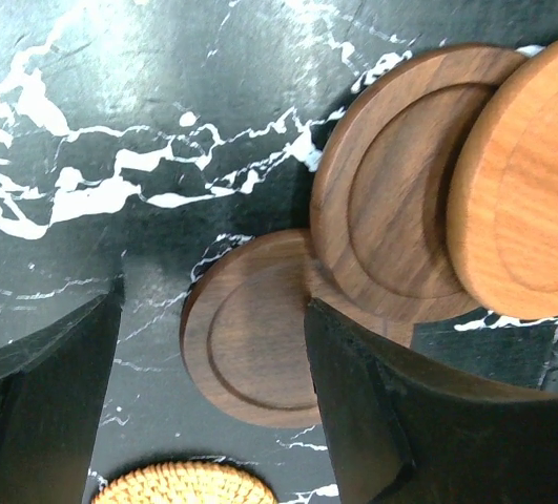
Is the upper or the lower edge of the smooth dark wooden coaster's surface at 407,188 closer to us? The upper edge.
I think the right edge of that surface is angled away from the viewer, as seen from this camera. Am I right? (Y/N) Y
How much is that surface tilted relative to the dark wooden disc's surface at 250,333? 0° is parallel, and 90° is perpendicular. 2 deg.
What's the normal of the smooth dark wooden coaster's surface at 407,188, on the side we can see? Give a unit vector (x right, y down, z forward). (0.22, 0.38, -0.90)
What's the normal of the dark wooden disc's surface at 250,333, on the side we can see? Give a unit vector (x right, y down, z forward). (0.23, 0.41, -0.88)
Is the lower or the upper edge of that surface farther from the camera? The lower edge.
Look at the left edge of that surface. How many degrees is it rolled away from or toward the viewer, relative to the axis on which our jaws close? 6 deg toward the viewer.
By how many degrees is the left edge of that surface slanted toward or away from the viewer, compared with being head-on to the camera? 11 deg toward the viewer.
